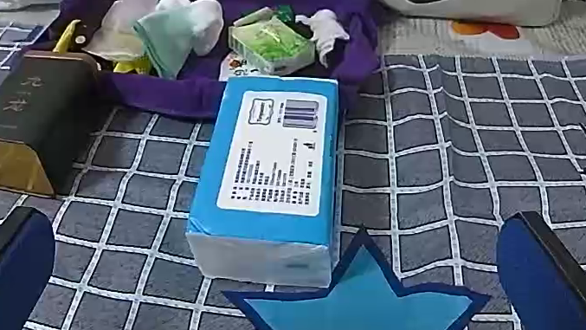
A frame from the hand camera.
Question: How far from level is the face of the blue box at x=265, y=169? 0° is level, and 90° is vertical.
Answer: 1 degree

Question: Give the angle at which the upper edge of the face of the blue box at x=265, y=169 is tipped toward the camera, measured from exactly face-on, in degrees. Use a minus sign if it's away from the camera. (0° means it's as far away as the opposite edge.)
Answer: -41

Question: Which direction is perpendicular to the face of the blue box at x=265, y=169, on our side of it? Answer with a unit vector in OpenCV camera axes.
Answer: [-0.01, -0.66, -0.75]

